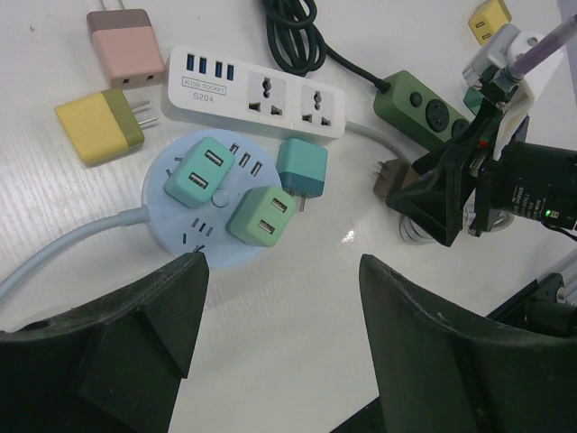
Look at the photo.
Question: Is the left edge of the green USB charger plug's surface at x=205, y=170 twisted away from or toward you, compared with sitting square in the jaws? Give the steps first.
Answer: Normal (right, down, forward): x=0.44, y=-0.02, z=-0.90
Line between the fingertips: x=1.00, y=0.01, z=-0.02
Result: toward

